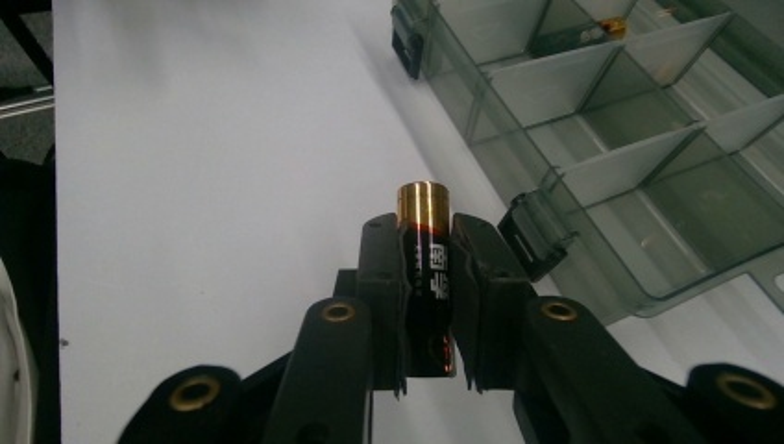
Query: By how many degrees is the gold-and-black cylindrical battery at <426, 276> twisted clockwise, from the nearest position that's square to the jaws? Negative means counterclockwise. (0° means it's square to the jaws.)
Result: -2
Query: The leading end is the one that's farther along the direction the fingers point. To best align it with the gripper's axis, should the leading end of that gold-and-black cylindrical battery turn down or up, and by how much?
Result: turn it down by 51°
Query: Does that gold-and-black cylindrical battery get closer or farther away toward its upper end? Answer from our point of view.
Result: farther away
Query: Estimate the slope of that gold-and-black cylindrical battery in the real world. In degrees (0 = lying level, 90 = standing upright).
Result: 8°
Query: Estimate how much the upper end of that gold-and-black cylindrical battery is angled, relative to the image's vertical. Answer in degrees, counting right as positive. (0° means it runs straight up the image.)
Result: -3
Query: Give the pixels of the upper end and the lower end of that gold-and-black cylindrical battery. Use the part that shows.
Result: <421, 182> and <432, 376>
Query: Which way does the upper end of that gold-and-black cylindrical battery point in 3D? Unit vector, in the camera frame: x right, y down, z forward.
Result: [-0.03, -0.93, 0.36]
